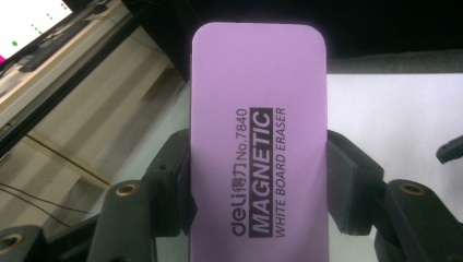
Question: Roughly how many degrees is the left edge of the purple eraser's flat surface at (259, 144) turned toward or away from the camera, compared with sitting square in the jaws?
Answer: 2 deg toward.

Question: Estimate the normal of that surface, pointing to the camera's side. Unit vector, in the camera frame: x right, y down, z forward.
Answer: (0.03, -0.01, -1.00)

